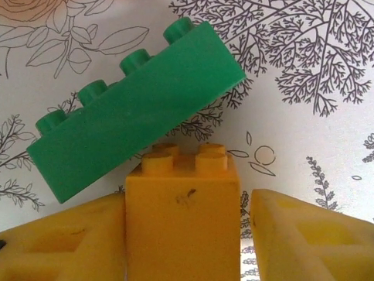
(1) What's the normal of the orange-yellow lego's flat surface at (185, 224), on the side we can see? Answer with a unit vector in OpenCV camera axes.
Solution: (-0.08, 0.17, -0.98)
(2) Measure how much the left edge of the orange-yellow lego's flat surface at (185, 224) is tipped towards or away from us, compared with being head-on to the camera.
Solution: 5 degrees away
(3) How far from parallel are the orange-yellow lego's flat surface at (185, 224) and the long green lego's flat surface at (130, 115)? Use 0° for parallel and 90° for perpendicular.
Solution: 0 degrees
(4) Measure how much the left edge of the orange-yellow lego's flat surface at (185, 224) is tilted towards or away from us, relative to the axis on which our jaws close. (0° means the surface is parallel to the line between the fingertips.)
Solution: 4 degrees away
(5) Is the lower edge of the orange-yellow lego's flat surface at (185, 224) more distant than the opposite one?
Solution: yes
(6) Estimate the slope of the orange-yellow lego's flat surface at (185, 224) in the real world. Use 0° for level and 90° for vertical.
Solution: 1 degree
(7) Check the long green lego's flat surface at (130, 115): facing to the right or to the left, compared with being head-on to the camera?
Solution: left
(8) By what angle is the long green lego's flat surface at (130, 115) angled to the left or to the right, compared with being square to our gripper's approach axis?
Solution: 4 degrees left
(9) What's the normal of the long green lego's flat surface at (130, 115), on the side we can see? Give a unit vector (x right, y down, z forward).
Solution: (-0.07, 0.18, -0.98)
